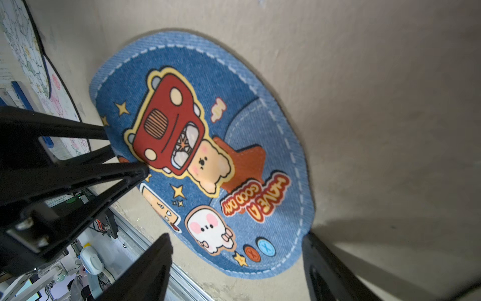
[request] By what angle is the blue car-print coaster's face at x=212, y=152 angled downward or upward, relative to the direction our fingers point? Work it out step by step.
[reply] Normal (right, down, forward): x=-0.48, y=0.41, z=-0.77
Fingers: x=-0.01, y=-0.45, z=0.89
Result: 2° down
